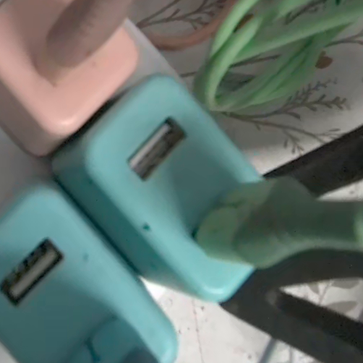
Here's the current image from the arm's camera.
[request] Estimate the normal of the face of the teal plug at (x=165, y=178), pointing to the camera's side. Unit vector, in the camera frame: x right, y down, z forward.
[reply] (0.44, -0.02, -0.90)
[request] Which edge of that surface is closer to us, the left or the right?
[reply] the left edge
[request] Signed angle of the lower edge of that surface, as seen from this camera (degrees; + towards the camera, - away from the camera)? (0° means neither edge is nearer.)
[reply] 1
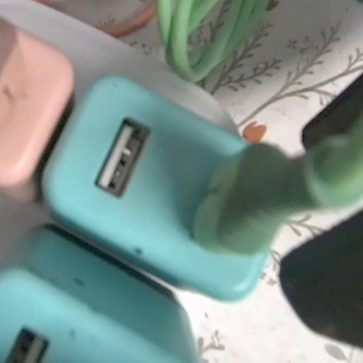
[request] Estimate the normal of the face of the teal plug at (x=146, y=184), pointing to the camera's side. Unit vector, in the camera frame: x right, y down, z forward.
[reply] (0.22, -0.08, -0.97)
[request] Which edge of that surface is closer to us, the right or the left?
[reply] the left edge
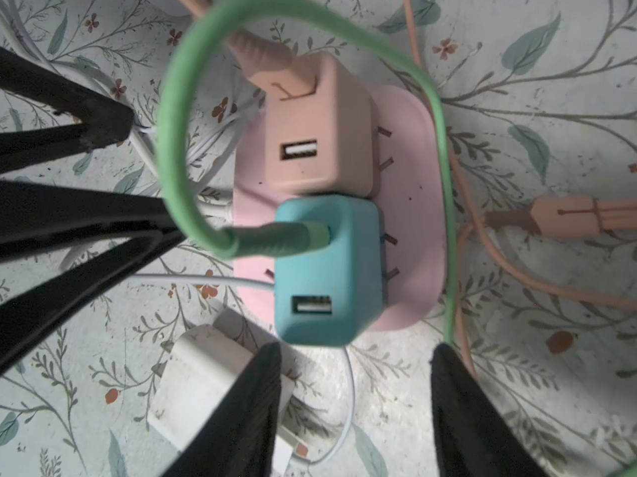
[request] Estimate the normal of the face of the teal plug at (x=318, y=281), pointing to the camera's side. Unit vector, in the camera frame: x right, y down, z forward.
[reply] (-0.36, 0.05, -0.93)
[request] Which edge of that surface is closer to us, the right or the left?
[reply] the right edge
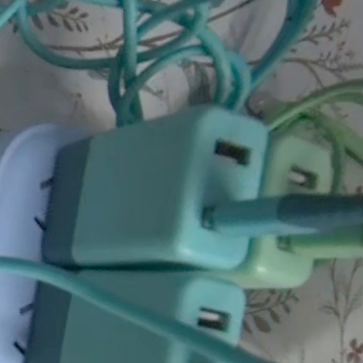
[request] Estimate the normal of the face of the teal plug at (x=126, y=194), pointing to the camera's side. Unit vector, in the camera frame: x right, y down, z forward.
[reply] (-0.59, -0.26, -0.76)
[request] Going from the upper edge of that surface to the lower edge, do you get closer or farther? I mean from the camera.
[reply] closer
